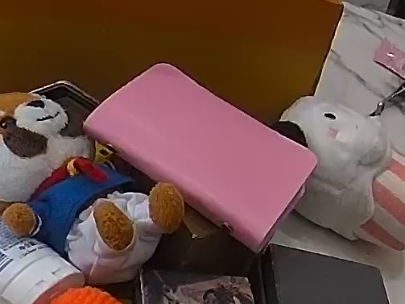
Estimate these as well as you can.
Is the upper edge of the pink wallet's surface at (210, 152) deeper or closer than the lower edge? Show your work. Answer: Normal (right, down, forward): [0.22, -0.71, -0.67]
Result: Deeper
